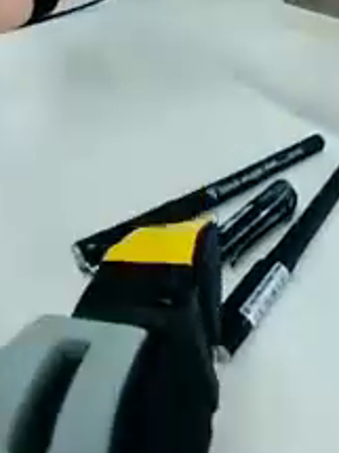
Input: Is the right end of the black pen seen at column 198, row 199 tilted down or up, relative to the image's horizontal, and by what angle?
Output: 24 degrees up.
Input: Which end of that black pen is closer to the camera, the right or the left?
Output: Left.
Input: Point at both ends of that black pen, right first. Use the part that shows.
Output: column 324, row 141 and column 73, row 252
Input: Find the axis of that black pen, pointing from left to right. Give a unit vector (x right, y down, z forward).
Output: [0.86, -0.41, 0.30]
